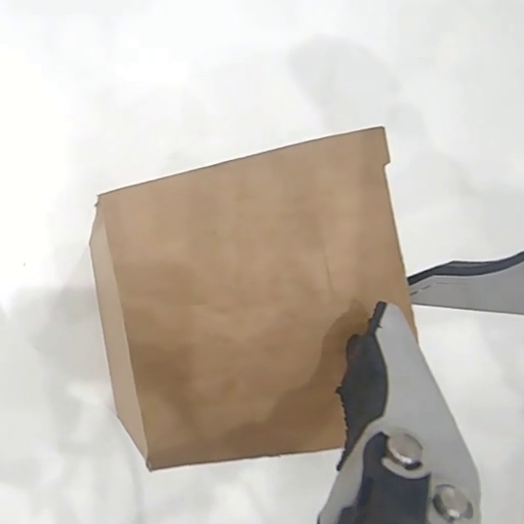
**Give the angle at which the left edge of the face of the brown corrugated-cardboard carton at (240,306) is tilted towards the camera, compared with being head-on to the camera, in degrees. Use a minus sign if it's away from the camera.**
5

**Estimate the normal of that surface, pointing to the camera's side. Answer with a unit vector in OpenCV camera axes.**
x=0.13, y=-0.07, z=-0.99

